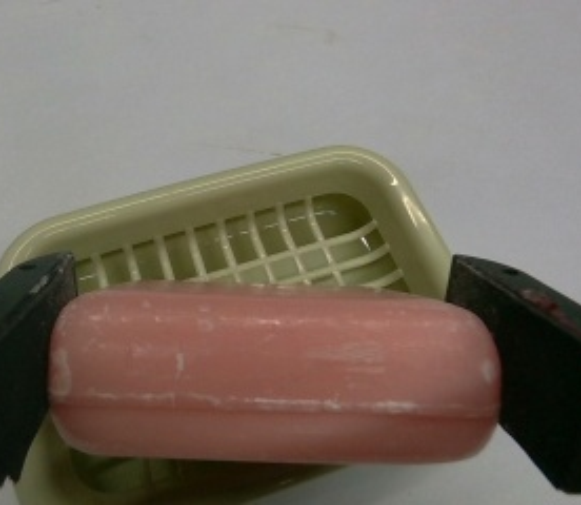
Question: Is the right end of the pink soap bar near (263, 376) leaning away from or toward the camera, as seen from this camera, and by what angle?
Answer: 8 deg away.

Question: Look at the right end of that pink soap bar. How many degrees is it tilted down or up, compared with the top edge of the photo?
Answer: 2 deg down.

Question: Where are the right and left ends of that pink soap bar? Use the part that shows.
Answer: (500, 384) and (49, 367)

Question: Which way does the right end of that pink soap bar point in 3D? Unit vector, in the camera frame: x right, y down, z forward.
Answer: [0.99, 0.04, 0.16]

